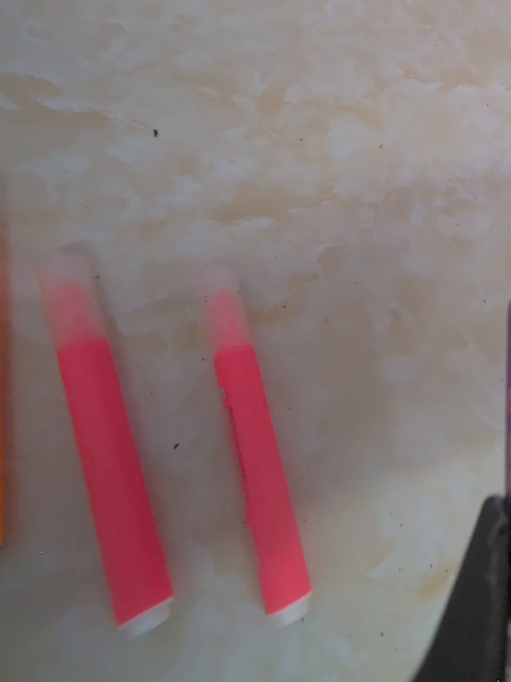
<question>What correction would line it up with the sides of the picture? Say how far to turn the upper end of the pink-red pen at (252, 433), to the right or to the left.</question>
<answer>Turn it right by 13 degrees.</answer>
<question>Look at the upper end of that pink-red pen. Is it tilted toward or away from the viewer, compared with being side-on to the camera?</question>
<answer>Away.</answer>
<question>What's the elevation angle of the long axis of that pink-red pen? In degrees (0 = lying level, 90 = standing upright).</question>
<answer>2 degrees.</answer>
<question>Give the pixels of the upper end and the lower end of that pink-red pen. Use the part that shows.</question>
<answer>(213, 262) and (296, 620)</answer>
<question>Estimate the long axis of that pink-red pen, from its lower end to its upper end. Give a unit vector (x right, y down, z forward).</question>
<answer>x=-0.25, y=-0.92, z=0.32</answer>
